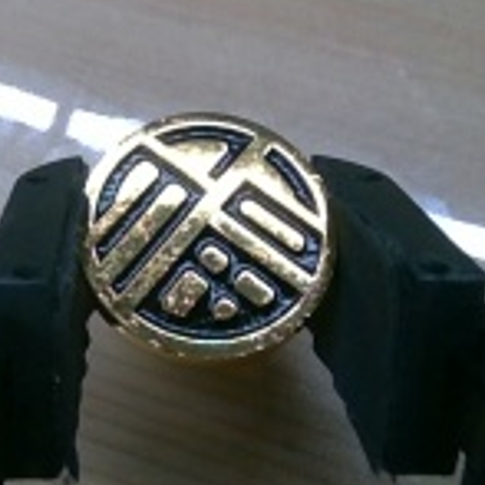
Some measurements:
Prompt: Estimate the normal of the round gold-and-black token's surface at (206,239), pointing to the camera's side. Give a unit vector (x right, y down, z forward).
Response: (0.04, -0.27, -0.96)

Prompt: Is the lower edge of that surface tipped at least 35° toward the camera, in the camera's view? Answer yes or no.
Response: No.

